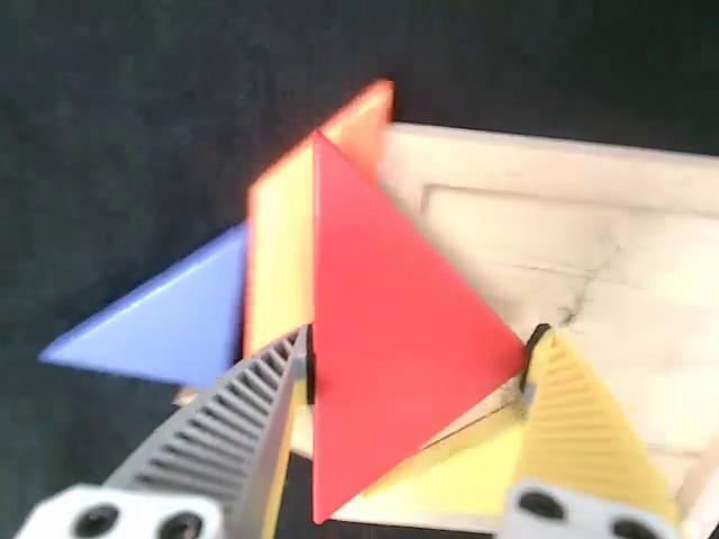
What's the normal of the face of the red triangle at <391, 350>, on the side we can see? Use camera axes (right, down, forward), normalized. (0.16, 0.38, -0.91)
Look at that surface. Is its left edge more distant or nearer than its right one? Nearer
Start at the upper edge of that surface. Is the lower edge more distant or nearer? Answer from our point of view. More distant
